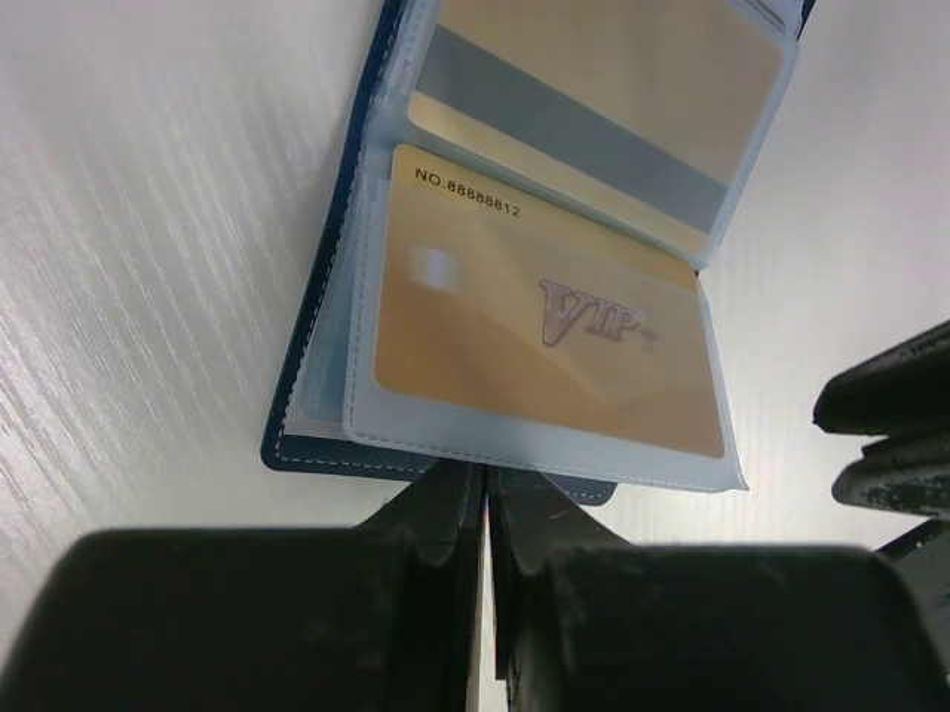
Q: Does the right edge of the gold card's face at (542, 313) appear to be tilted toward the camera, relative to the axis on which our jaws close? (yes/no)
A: no
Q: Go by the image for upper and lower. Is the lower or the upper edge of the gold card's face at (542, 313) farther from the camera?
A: the upper edge
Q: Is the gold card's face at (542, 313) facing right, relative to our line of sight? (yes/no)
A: yes
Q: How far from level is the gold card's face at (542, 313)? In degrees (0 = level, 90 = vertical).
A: 40°
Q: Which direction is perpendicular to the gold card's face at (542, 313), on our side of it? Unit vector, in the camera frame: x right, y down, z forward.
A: x=0.48, y=-0.34, z=-0.81
